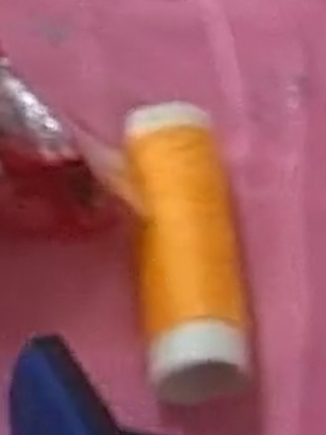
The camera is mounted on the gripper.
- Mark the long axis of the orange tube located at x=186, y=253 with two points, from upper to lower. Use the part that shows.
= x=161, y=103 and x=202, y=403
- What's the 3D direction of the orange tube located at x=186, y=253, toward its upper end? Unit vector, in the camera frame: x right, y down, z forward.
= (-0.12, -0.80, 0.59)
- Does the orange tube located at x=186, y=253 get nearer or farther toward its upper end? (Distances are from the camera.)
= farther
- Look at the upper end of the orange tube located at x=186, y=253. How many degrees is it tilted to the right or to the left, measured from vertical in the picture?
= 8° to the left
